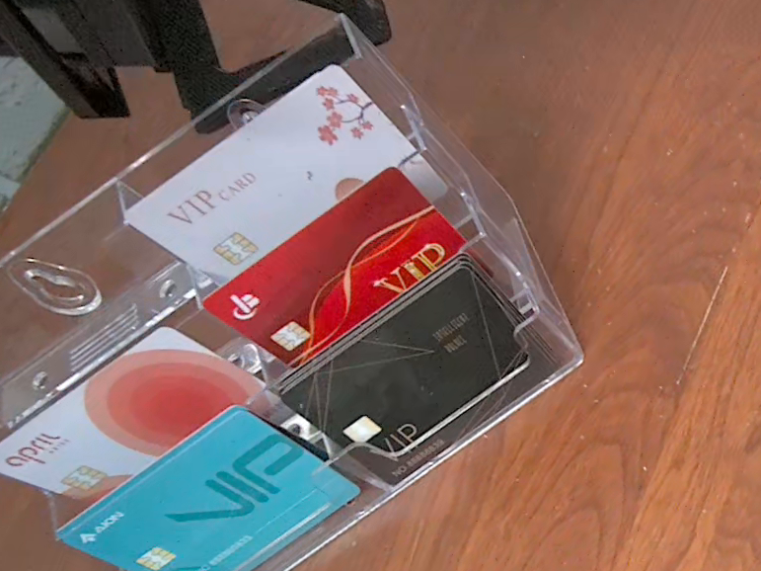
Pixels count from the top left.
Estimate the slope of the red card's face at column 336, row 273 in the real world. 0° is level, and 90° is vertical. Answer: 50 degrees
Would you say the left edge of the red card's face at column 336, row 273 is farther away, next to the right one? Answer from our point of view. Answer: yes
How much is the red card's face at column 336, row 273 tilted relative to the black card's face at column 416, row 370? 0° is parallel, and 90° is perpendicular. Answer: 15 degrees
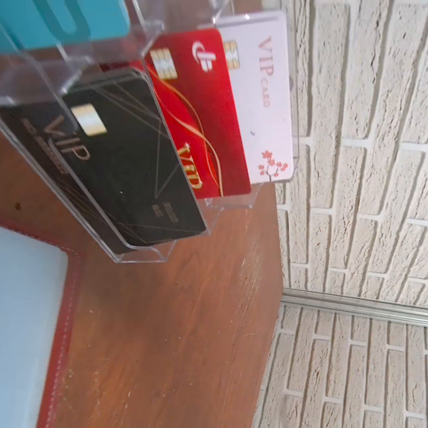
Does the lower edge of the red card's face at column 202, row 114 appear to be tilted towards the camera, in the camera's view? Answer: no
